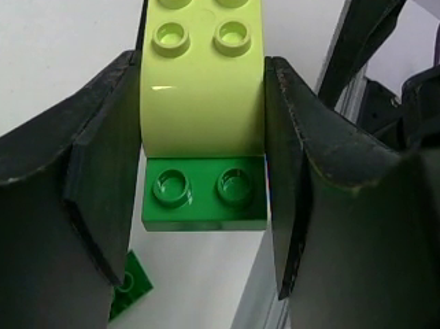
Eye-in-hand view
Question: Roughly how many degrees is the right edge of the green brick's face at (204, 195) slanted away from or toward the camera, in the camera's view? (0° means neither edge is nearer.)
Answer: 5 deg toward

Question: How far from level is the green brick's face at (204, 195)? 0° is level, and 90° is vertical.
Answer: 31 deg

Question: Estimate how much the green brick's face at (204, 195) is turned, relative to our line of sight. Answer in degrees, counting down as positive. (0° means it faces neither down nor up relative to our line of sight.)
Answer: -12

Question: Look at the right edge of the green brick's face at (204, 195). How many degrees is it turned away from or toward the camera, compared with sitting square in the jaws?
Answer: 3 deg toward

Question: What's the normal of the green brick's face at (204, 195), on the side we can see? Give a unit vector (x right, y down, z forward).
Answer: [-0.06, -0.26, -0.96]

